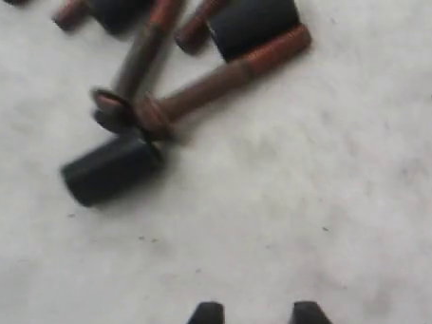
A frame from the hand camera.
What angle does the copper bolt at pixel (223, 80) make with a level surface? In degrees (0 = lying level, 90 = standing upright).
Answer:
6 deg
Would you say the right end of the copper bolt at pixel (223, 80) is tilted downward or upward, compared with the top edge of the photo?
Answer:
up
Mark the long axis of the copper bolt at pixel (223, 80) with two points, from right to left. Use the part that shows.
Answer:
(310, 34) and (138, 124)
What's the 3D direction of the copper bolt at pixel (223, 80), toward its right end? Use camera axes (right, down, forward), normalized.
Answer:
(0.88, -0.48, 0.07)
